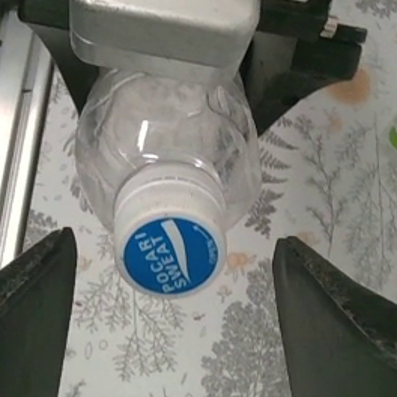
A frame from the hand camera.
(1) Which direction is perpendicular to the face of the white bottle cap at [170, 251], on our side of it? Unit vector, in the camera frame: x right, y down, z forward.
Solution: x=0.06, y=0.54, z=-0.84
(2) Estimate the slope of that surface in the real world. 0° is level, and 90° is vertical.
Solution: 48 deg
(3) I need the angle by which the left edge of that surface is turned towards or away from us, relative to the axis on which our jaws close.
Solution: towards us by 2 deg
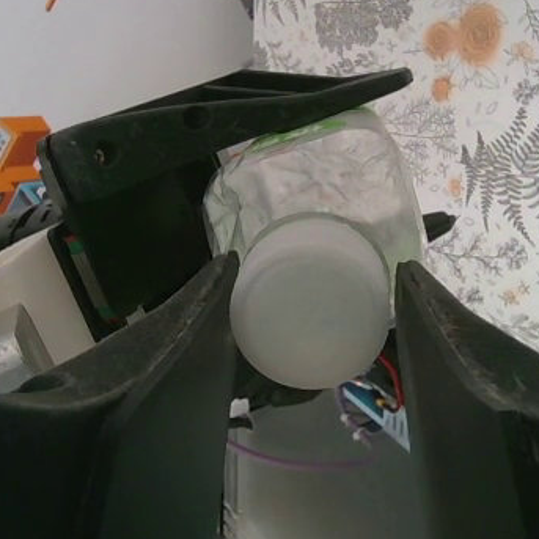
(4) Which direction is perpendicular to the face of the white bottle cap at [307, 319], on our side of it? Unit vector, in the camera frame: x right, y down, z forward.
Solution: x=-0.02, y=0.34, z=-0.94
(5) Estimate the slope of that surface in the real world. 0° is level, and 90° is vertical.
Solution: 60 deg
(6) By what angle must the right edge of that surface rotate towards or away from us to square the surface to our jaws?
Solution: turn it towards us by 4 deg
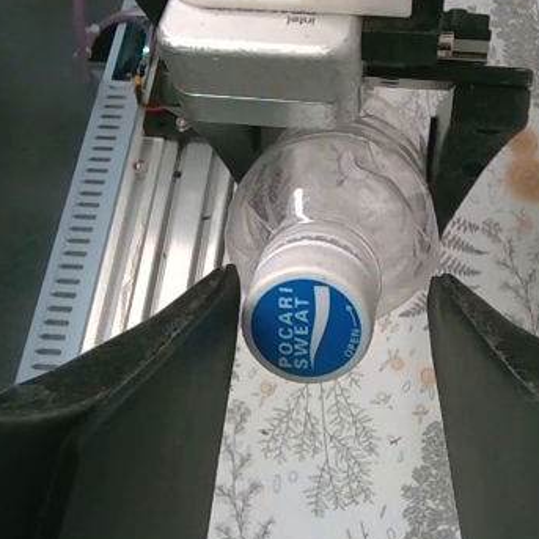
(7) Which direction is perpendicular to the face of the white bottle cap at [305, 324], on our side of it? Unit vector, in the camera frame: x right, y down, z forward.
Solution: x=-0.15, y=0.41, z=-0.90
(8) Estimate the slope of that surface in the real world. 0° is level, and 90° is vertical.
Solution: 46 deg
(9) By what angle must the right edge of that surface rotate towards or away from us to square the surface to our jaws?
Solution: turn it away from us by 3 deg
